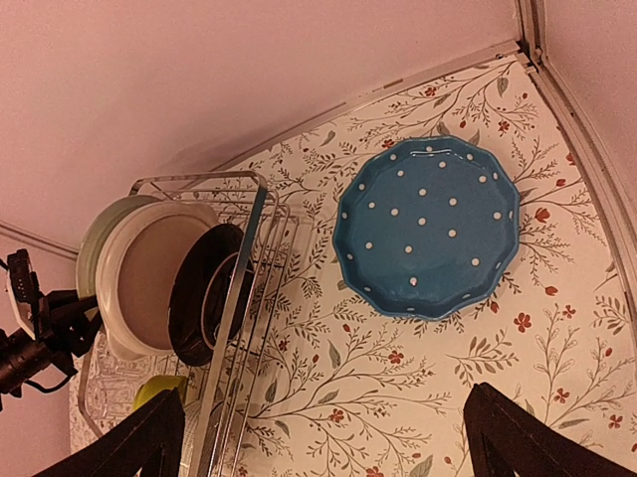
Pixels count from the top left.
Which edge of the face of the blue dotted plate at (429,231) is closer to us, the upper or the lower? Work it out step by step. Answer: Normal (right, down, forward): [-0.51, -0.30, -0.80]
Result: The lower edge.
